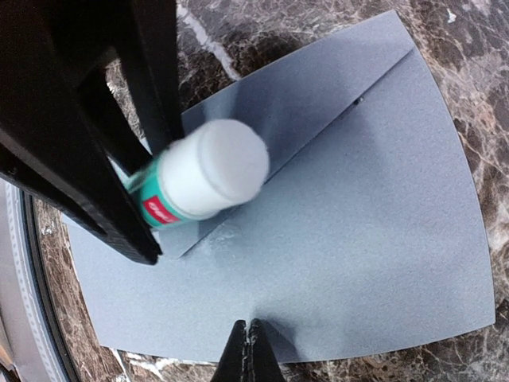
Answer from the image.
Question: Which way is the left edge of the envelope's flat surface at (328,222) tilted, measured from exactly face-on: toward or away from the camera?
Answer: away

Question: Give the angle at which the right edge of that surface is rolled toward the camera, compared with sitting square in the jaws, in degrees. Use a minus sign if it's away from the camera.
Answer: 27

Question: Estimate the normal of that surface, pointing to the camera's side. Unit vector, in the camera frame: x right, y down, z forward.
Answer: [-0.44, 0.00, -0.90]

